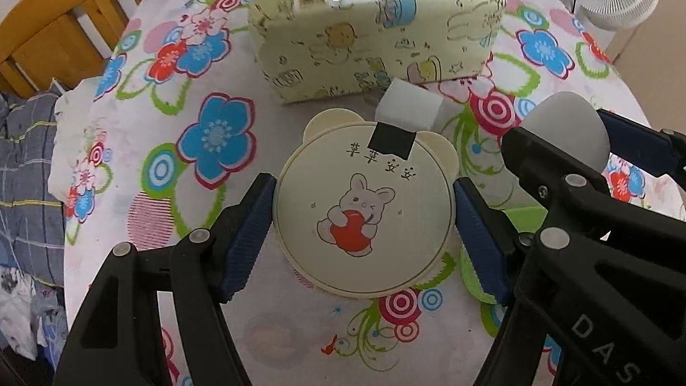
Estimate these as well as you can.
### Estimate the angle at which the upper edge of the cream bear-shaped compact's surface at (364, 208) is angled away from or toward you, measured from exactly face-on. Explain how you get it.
Normal (right, down, forward): (-0.06, -0.17, -0.98)
Result: 7 degrees away from me

